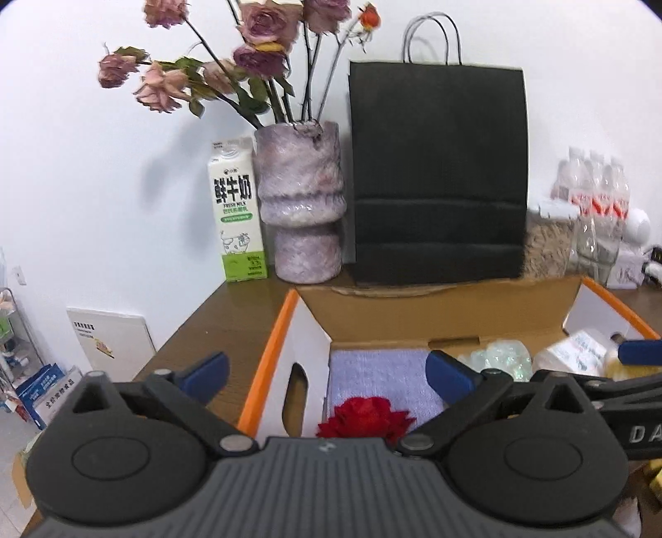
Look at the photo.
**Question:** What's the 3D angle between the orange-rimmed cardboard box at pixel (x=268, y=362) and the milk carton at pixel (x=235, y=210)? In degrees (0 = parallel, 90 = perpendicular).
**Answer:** 88°.

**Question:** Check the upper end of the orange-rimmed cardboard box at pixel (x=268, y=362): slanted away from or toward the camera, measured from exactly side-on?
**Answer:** Away from the camera.

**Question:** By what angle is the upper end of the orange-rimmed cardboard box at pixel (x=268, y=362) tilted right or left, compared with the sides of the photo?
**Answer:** 19° right.

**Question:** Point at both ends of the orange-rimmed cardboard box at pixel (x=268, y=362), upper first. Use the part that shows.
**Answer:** (x=294, y=289) and (x=244, y=434)

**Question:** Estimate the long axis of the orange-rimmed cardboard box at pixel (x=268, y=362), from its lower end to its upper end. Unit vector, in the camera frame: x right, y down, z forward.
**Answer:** [0.05, -0.38, 0.92]

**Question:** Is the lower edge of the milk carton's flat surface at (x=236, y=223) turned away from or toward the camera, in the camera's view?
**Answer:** Away from the camera.

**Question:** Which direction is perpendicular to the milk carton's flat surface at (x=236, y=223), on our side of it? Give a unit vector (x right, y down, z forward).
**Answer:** [0.10, 0.34, -0.93]

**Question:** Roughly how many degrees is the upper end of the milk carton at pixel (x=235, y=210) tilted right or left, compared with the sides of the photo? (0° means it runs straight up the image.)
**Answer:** 10° left.

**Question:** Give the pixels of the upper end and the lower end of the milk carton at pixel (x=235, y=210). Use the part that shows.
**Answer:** (x=224, y=139) and (x=249, y=281)

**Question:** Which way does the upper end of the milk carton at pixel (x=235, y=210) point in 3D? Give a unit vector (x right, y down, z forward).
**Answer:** [-0.11, -0.93, -0.35]

